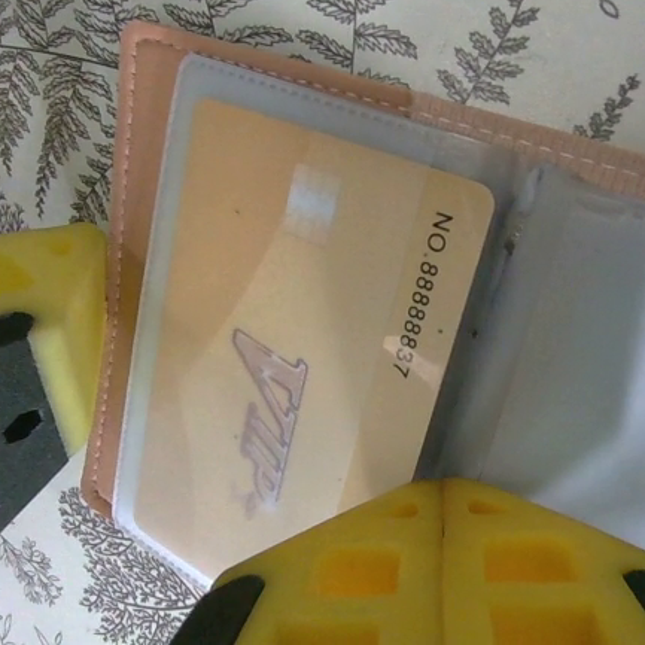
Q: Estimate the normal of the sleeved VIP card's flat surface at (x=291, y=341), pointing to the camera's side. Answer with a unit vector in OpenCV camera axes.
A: (-0.55, 0.19, -0.81)
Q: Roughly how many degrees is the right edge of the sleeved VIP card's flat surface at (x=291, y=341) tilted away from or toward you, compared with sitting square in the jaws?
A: 23 deg toward me
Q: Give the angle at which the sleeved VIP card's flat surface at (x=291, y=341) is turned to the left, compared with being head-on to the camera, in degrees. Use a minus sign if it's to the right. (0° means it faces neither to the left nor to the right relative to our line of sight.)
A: 37
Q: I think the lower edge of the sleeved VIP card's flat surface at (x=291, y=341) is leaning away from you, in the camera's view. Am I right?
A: yes
